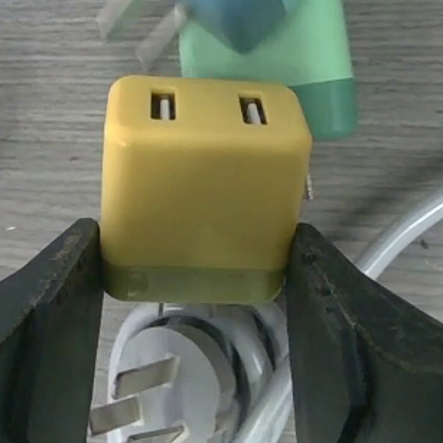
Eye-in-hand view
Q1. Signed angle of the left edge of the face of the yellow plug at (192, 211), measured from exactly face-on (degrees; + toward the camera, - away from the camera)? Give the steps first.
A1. Normal (right, down, forward): x=0.09, y=0.59, z=-0.80
Result: 3

